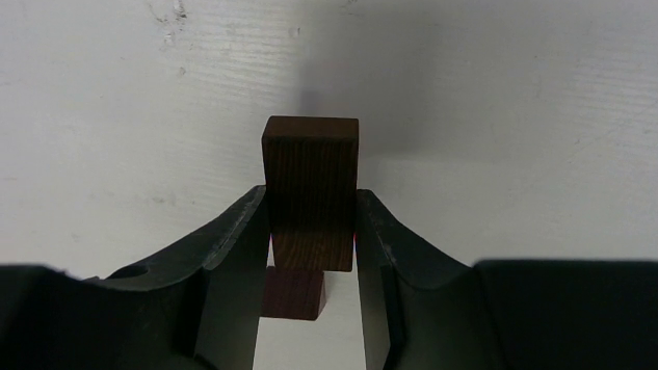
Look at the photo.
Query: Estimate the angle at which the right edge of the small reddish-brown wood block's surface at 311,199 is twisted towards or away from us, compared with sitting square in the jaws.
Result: 4 degrees towards us
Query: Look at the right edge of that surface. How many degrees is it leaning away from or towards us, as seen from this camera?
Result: 8 degrees towards us
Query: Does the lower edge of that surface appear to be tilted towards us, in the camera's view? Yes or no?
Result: no
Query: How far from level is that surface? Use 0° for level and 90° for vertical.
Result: 3 degrees
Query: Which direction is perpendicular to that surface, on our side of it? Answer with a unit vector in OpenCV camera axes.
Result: [-0.07, 0.57, -0.82]
